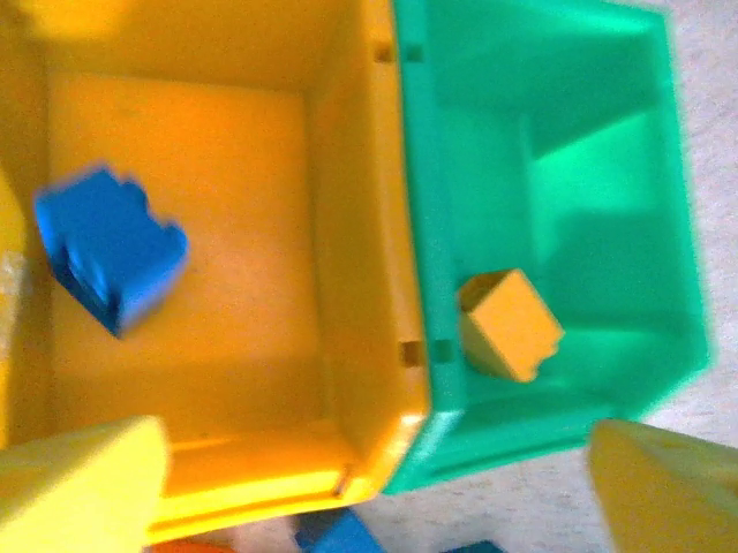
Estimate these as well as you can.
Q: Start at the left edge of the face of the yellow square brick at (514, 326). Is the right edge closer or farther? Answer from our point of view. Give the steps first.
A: Normal (right, down, forward): [0.35, -0.09, -0.93]
Result: Farther.
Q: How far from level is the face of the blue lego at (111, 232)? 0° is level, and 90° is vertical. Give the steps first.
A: Normal (right, down, forward): [0.36, -0.22, -0.91]
Up: [0.36, -0.08, -0.93]
Result: 8°.
